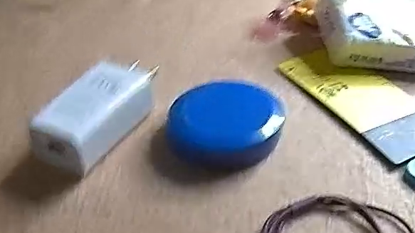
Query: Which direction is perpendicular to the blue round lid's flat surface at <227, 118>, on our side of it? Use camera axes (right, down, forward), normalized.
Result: (0.03, -0.76, -0.64)
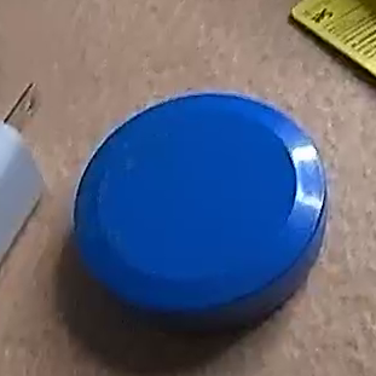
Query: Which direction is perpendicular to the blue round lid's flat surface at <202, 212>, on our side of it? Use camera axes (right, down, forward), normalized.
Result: (-0.14, -0.54, -0.83)
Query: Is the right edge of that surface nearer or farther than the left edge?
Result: Nearer.
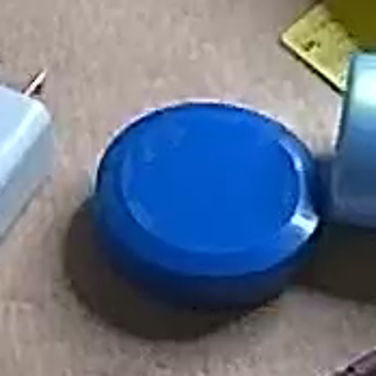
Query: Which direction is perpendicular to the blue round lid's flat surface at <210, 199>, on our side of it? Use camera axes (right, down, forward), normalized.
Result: (0.08, -0.62, -0.78)
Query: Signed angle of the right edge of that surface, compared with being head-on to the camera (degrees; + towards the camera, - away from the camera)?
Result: -7
